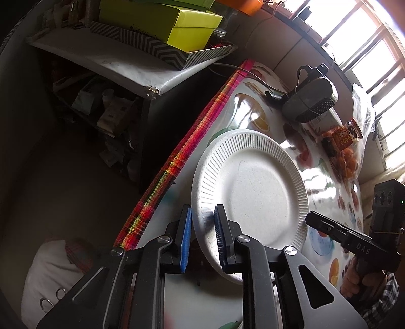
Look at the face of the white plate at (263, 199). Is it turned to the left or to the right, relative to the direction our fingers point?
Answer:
right
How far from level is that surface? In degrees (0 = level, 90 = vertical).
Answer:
2°
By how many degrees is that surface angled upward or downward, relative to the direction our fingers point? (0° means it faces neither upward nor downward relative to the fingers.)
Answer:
38° up
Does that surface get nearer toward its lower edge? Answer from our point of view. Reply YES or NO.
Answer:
YES
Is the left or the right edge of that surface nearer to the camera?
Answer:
left
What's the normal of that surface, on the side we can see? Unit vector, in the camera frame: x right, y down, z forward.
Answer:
(0.37, -0.39, -0.84)
